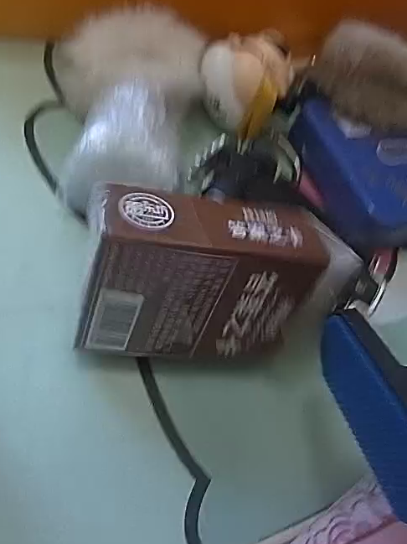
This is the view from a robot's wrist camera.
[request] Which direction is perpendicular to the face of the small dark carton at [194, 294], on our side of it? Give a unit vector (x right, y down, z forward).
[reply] (0.17, 0.69, -0.70)
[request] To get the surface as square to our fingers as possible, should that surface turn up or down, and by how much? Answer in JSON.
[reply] {"turn": "up", "degrees": 18}
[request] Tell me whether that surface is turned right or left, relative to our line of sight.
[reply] right
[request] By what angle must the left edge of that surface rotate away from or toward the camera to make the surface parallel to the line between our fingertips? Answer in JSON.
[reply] {"turn": "away", "degrees": 3}
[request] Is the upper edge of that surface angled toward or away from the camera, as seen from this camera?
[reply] toward
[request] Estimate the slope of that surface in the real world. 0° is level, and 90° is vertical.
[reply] 75 degrees
